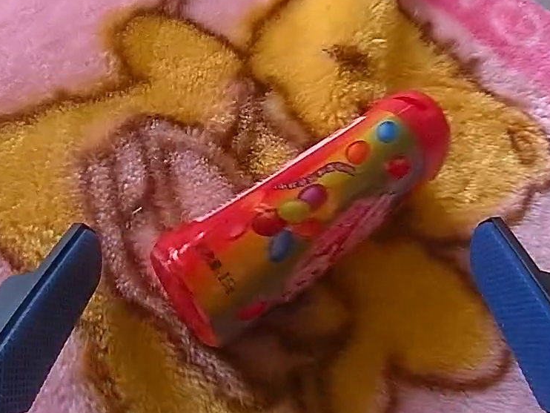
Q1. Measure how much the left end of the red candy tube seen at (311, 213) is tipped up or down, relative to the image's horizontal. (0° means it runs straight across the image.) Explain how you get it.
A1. Ends: left (176, 312); right (441, 106)
Result: 38 degrees down

